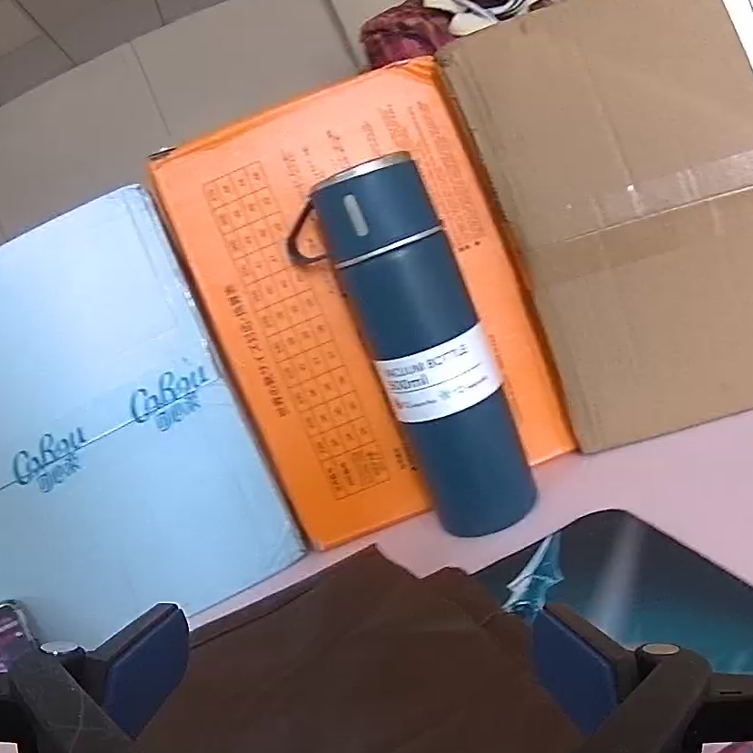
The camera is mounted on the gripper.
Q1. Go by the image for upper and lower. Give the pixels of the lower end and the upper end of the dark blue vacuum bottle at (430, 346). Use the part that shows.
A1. (493, 531) and (360, 163)

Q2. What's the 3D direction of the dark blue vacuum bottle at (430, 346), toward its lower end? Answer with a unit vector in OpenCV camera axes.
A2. [0.35, 0.91, 0.23]

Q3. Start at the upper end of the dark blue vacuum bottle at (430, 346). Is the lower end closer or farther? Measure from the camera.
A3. farther

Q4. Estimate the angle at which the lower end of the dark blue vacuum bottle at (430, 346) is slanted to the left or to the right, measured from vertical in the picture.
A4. right by 20°

